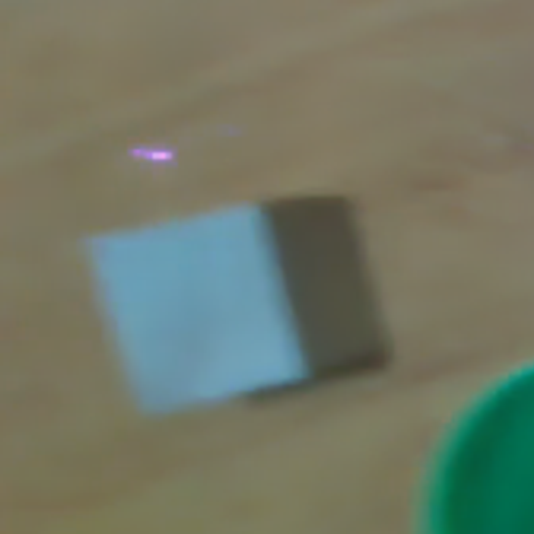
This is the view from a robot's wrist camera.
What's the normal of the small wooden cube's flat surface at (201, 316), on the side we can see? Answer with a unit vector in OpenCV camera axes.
(-0.47, 0.14, -0.87)
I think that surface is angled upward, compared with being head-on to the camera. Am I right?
Nope.
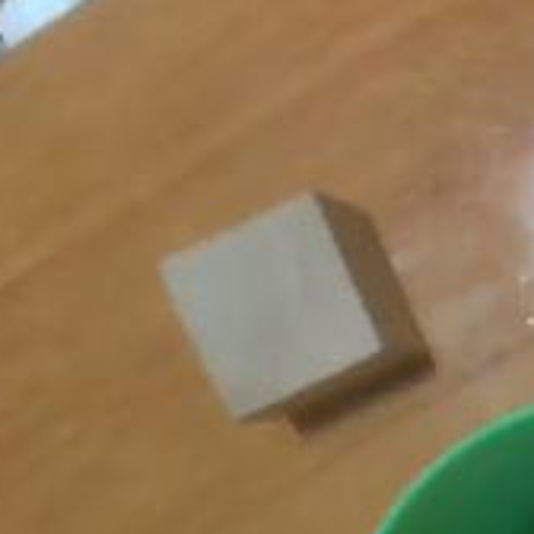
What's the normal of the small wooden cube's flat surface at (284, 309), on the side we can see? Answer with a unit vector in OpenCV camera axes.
(-0.34, -0.05, -0.94)
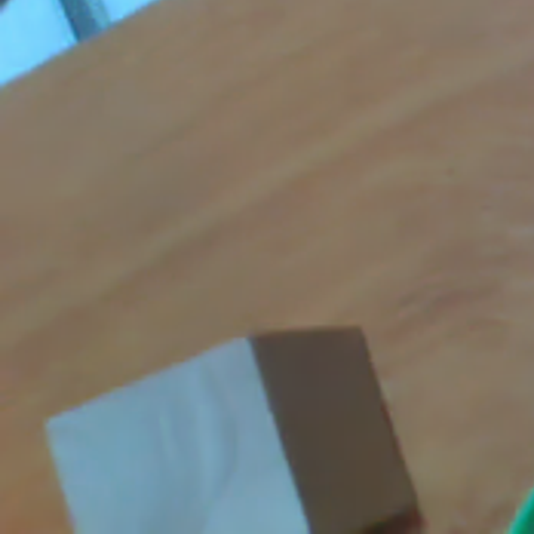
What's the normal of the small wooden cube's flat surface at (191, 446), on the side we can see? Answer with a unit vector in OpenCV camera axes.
(-0.47, -0.01, -0.88)
